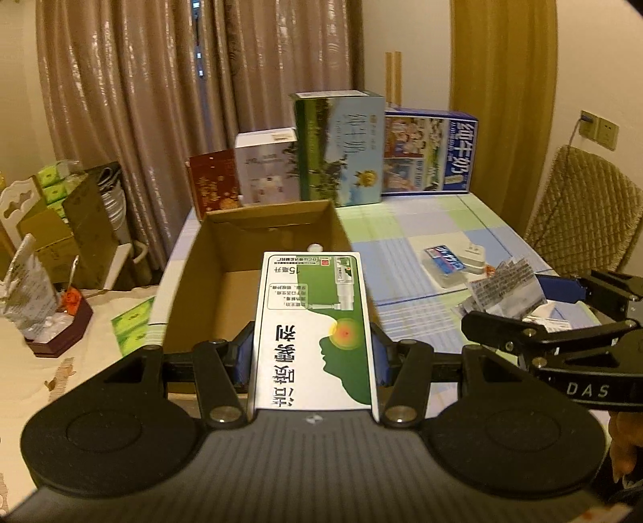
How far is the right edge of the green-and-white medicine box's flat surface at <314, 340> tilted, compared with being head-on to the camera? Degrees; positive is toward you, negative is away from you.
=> 0
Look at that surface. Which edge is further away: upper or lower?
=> Upper.
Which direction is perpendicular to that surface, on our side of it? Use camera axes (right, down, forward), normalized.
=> [0.02, -0.70, -0.71]
